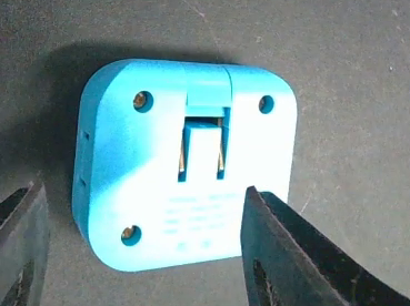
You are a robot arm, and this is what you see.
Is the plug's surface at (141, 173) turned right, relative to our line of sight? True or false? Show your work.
Normal (right, down, forward): (0.52, 0.25, -0.82)
Result: true
